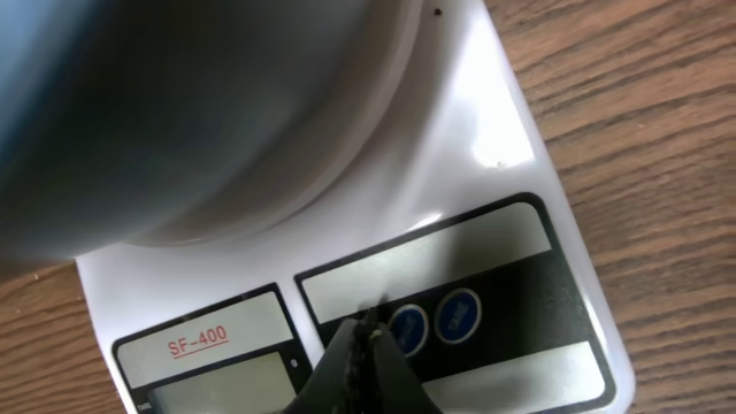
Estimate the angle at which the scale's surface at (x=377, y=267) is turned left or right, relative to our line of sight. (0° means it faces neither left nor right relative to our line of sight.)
left by 13°

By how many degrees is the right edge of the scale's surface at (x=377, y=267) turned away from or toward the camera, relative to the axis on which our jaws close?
toward by 14°

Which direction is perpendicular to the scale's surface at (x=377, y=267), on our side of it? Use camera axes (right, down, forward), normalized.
[-0.24, 0.07, -0.97]

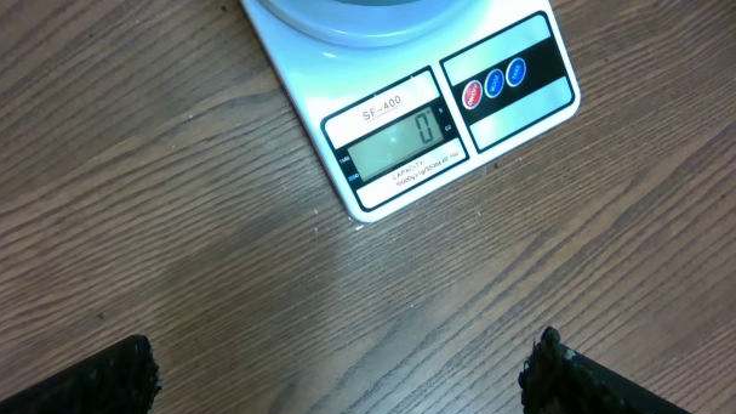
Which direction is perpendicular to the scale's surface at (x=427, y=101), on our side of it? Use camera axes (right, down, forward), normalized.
[0.20, 0.09, -0.98]

